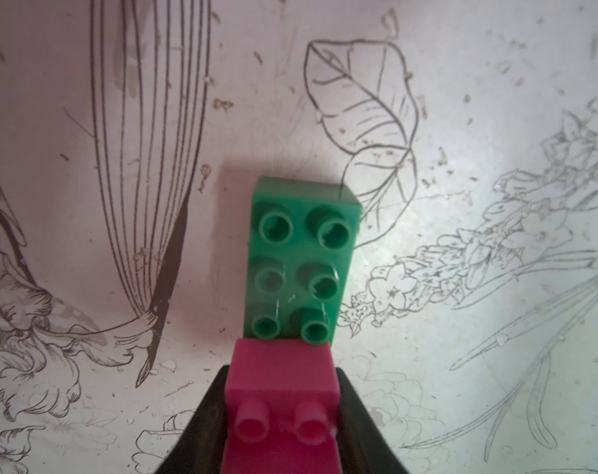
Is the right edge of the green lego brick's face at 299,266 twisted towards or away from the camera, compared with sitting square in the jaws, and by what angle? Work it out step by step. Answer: Normal (right, down, forward): [0.03, 0.37, -0.93]
Line between the fingertips: [1.00, -0.01, 0.06]
Result: 1° towards
